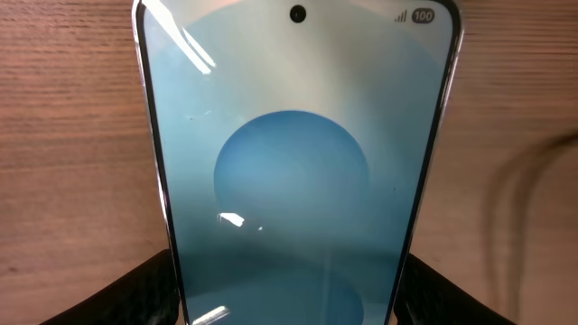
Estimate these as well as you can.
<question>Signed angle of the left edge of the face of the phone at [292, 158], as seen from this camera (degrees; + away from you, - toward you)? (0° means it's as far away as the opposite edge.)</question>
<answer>-1</answer>
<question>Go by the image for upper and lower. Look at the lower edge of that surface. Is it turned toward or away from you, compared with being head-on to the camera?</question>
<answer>Away</answer>
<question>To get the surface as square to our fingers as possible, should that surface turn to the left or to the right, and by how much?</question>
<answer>Turn it 1° left</answer>
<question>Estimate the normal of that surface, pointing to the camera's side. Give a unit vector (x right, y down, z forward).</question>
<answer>(0.00, 0.37, -0.93)</answer>
